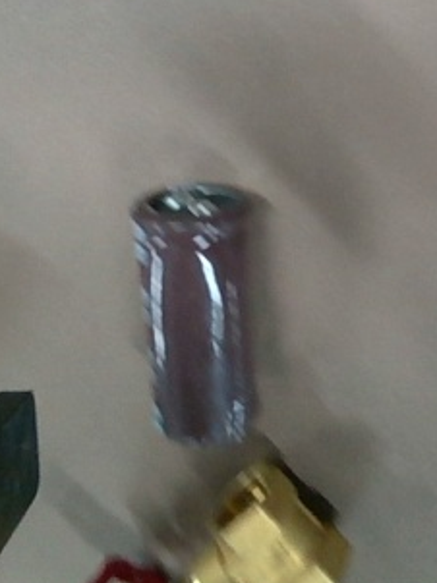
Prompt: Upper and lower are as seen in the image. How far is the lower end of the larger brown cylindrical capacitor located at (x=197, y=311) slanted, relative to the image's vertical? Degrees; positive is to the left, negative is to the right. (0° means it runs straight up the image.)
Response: -5

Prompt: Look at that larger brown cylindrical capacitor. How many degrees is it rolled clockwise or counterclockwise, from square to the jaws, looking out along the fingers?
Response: Counterclockwise by 2°.

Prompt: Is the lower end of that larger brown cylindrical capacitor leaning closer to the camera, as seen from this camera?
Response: No.

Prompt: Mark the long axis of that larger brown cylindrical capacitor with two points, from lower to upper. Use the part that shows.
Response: (x=209, y=446) and (x=186, y=184)

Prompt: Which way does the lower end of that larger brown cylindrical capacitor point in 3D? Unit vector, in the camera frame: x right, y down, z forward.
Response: (0.08, 0.92, 0.39)

